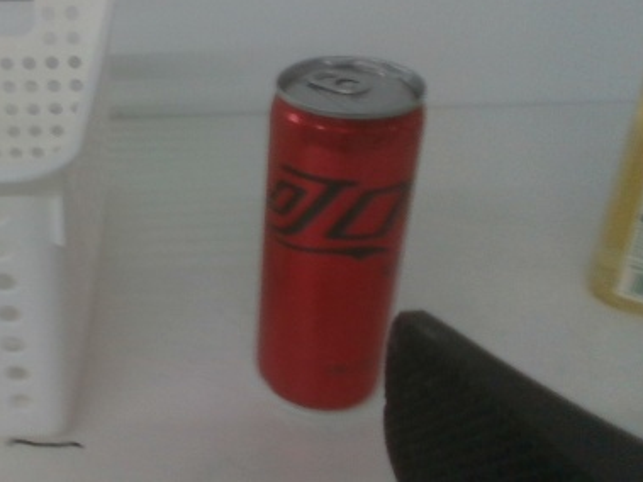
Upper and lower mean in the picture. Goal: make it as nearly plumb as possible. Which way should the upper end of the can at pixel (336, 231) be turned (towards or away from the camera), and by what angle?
Turn it away from the camera by 4°.
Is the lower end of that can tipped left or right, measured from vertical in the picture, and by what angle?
Left by 7°.
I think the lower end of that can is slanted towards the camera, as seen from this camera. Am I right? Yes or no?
No.
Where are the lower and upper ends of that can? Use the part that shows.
(316, 409) and (356, 57)
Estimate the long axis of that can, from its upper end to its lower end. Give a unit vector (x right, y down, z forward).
x=-0.09, y=0.80, z=0.60
